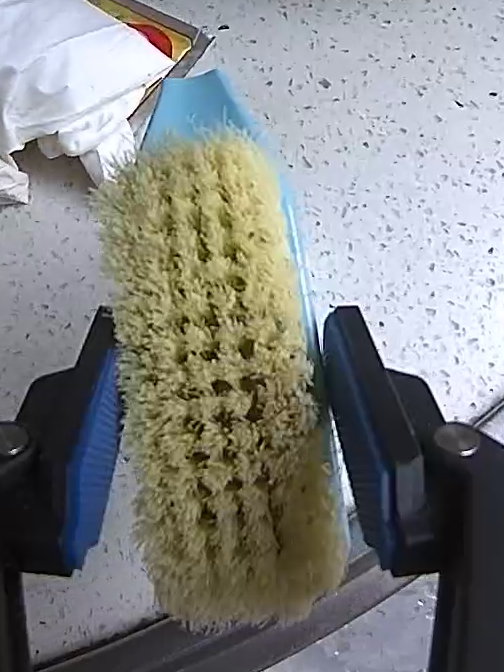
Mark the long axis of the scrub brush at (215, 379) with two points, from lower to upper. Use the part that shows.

(249, 625) and (186, 129)

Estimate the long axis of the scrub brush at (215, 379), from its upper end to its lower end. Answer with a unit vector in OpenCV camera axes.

(0.14, 0.97, -0.19)

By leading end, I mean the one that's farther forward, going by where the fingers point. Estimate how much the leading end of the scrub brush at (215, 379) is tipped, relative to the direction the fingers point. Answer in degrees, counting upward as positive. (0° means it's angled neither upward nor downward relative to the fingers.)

48

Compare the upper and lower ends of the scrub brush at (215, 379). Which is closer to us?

The lower end.

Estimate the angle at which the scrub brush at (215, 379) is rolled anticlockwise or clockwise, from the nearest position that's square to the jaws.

Anticlockwise by 10 degrees.

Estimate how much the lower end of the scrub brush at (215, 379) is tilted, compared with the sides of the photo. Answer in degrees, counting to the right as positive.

7

